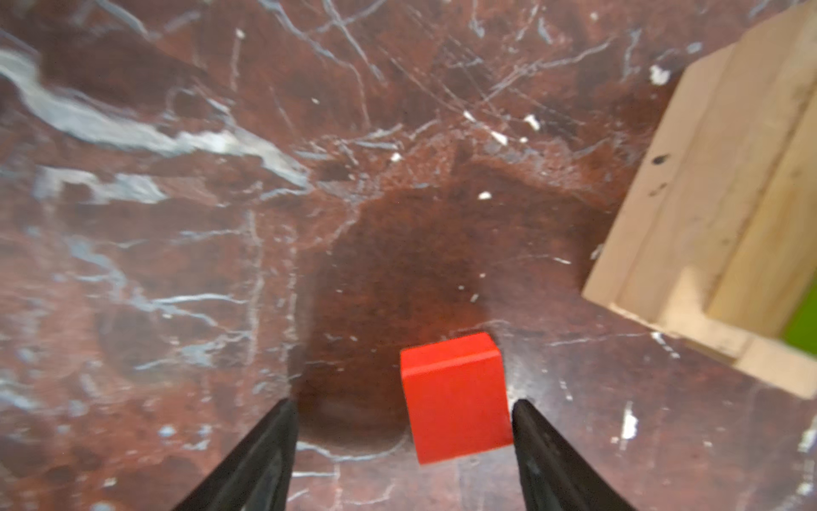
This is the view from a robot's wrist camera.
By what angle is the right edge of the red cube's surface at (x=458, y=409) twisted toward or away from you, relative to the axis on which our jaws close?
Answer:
0°
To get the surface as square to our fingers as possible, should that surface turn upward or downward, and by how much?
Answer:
Turn it down by 23°
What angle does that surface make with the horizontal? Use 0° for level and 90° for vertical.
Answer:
5°
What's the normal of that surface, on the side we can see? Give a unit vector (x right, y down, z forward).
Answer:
x=0.02, y=0.07, z=-1.00
